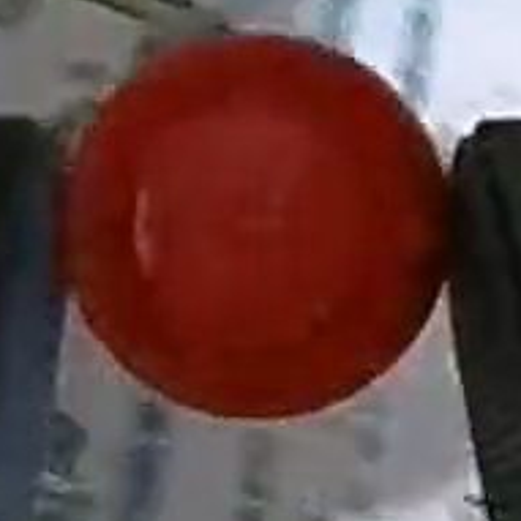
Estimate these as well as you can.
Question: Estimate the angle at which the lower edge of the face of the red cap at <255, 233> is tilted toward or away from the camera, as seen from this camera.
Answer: 1° toward the camera

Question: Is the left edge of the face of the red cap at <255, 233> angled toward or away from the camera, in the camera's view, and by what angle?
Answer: 3° away from the camera

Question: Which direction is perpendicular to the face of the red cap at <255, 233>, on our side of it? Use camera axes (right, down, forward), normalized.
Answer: x=-0.05, y=0.00, z=-1.00

